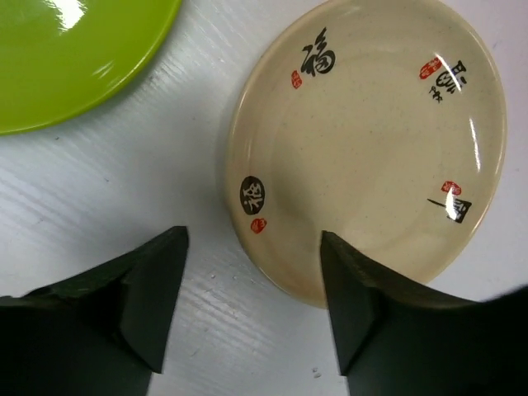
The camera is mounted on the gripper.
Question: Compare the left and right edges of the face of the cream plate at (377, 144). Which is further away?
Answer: right

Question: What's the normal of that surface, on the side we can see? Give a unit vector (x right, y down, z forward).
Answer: x=0.27, y=0.24, z=-0.93

